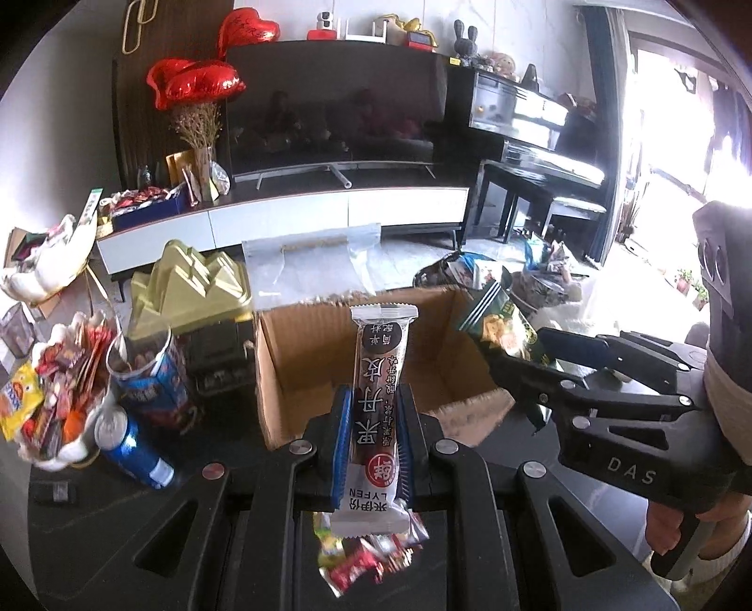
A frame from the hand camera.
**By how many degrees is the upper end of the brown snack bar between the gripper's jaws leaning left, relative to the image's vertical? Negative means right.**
-4

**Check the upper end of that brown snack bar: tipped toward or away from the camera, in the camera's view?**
away from the camera

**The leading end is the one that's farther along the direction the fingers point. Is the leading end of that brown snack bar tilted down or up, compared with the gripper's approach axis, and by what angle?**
45 degrees up

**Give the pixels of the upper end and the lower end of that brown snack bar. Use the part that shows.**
[383, 302] and [367, 539]

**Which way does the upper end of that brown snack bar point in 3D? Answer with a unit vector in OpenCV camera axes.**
(0.06, -0.84, 0.54)

